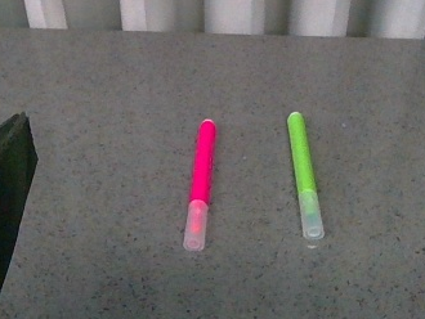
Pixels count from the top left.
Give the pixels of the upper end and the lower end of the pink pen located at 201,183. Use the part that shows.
209,119 and 192,250
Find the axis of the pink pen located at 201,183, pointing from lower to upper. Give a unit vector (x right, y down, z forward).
x=0.08, y=-0.73, z=0.68
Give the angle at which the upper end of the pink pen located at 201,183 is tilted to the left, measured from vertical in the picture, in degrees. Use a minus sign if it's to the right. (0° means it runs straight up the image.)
-7
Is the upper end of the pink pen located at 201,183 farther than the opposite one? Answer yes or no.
Yes
